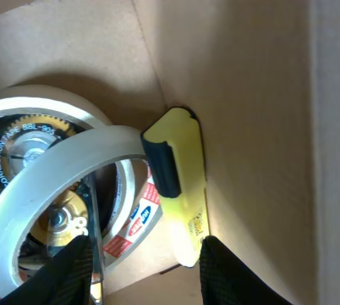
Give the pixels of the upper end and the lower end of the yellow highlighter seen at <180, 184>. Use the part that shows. <167, 108> and <194, 266>
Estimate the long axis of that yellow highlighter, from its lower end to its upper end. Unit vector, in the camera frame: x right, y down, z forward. x=-0.15, y=-0.80, z=-0.57
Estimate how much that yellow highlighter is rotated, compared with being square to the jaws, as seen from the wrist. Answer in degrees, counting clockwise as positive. -12
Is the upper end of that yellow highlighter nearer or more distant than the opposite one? nearer
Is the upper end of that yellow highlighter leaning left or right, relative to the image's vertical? left
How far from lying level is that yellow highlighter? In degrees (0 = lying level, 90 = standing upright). 6 deg
